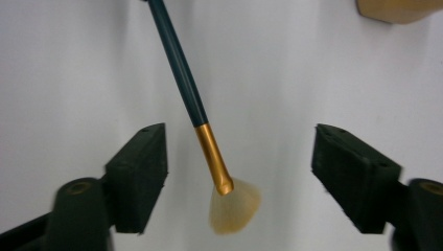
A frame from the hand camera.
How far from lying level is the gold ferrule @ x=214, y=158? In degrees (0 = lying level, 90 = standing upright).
2°
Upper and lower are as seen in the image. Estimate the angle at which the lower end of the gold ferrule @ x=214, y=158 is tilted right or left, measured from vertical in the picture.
21° right
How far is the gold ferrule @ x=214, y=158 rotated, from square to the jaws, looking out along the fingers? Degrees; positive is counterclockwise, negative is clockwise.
21
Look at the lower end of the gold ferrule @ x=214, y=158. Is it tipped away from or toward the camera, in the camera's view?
Away
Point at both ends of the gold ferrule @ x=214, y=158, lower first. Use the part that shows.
x=227, y=194 and x=201, y=124
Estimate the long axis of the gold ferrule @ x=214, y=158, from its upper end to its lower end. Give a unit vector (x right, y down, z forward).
(0.34, 0.93, 0.14)
